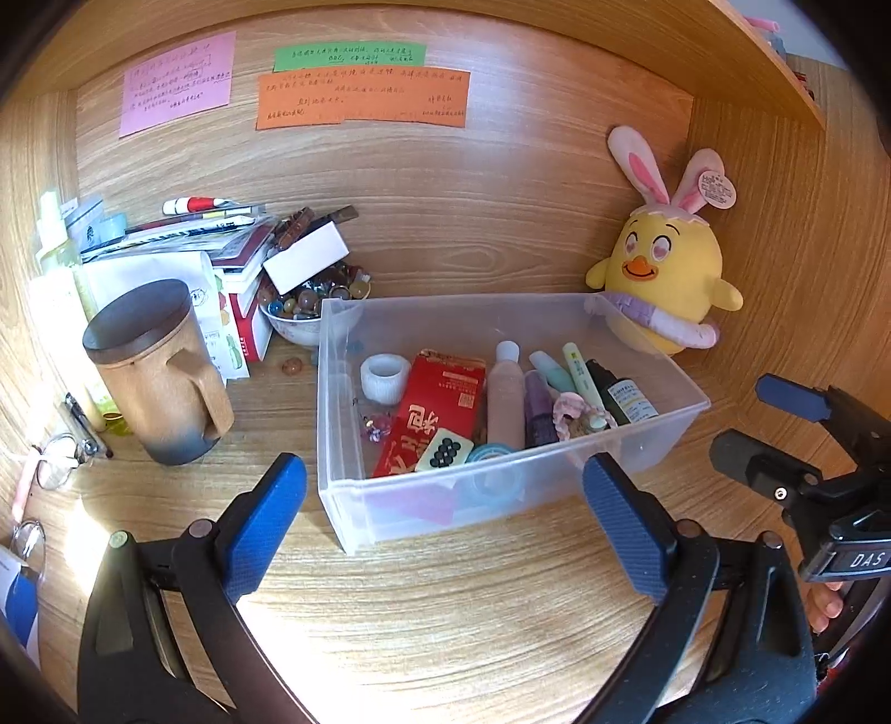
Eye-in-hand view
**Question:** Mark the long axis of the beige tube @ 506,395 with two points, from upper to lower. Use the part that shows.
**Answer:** 505,340 and 506,450

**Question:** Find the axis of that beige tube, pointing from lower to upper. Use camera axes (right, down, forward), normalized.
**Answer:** [0.12, -0.65, 0.75]

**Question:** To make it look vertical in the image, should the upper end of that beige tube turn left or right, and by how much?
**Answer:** 0 degrees

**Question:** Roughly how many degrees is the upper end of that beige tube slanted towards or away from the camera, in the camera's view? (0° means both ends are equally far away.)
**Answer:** 46 degrees away

